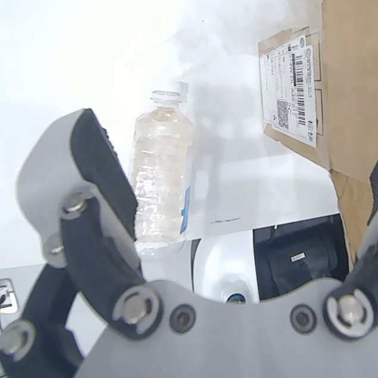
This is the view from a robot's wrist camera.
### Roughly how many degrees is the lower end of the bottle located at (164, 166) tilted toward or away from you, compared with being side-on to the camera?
8 degrees away from me

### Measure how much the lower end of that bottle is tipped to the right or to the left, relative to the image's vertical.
0 degrees

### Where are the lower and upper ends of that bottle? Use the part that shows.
(165, 258) and (164, 81)

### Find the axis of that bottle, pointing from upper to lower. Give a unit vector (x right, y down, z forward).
x=0.03, y=0.98, z=0.21

